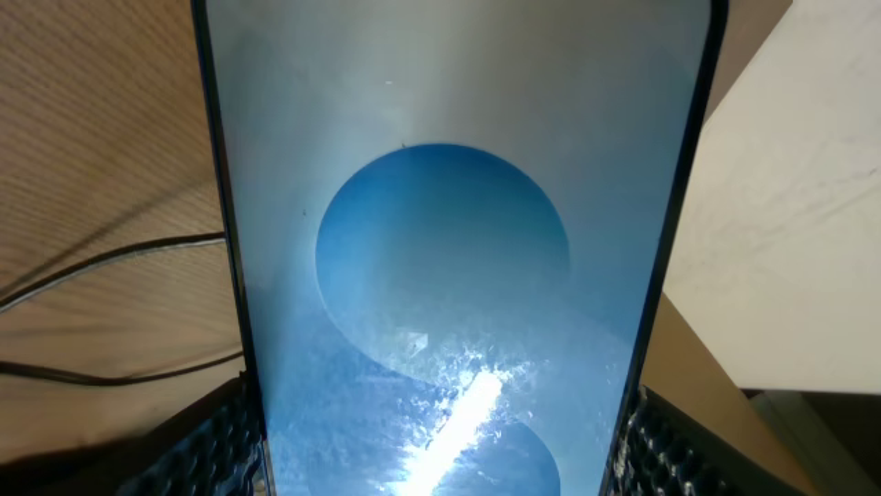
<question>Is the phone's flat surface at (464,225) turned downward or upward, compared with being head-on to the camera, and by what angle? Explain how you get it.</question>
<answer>Normal (right, down, forward): [-0.07, 0.30, -0.95]
Result: Down by 15°.</answer>
